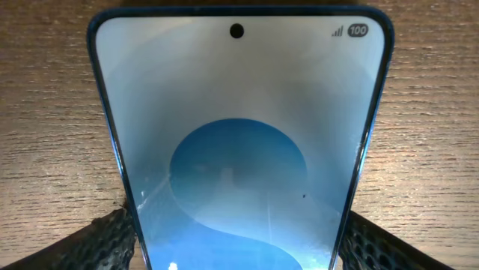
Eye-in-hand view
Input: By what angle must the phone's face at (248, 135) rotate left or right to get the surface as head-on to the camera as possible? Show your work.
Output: Normal (right, down, forward): x=-0.01, y=0.42, z=-0.91
Result: turn it 2 degrees left
